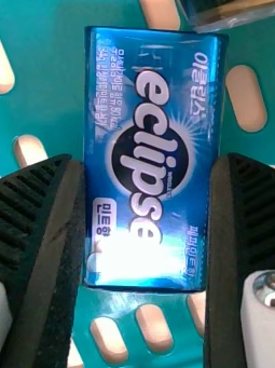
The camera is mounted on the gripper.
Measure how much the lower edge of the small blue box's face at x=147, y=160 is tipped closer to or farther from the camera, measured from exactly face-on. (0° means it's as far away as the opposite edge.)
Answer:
farther from the camera by 13 deg
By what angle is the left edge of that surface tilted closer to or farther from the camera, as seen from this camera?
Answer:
farther from the camera by 4 deg
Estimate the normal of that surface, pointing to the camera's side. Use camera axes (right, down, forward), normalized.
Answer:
(-0.09, 0.27, -0.96)
